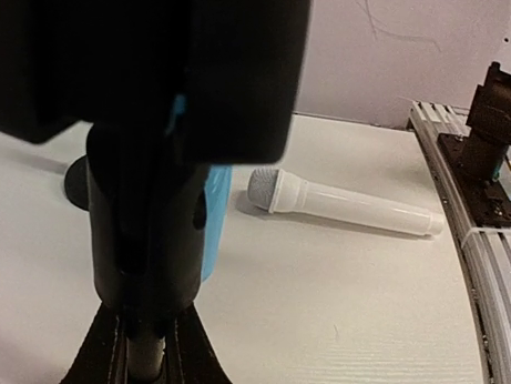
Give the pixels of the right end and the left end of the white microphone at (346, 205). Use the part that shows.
(444, 225) and (249, 184)

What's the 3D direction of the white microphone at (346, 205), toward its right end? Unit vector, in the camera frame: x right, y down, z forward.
(0.97, 0.24, 0.01)

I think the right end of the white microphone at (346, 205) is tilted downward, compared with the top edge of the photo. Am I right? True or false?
True.

